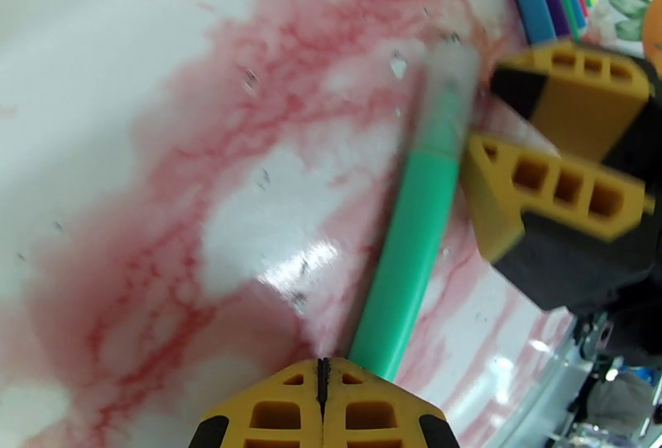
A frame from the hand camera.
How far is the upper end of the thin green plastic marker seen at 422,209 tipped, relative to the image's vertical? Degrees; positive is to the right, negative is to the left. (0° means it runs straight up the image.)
15
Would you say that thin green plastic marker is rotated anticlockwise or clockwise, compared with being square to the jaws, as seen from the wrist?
Clockwise.
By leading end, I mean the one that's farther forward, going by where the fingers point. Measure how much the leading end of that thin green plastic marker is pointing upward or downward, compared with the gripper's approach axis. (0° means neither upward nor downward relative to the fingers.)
59 degrees upward.
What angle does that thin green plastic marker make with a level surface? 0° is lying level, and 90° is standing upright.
3 degrees.
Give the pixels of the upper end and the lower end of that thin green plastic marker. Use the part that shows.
456,41 and 369,374
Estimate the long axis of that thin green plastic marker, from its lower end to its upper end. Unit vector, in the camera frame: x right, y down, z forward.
(0.28, -0.96, 0.01)
